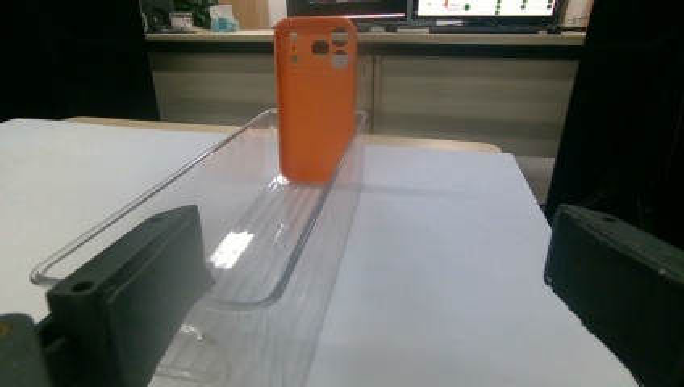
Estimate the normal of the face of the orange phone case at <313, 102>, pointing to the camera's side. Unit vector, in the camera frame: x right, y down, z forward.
(-0.12, 0.32, -0.94)
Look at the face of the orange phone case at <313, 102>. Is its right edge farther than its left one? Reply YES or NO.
NO
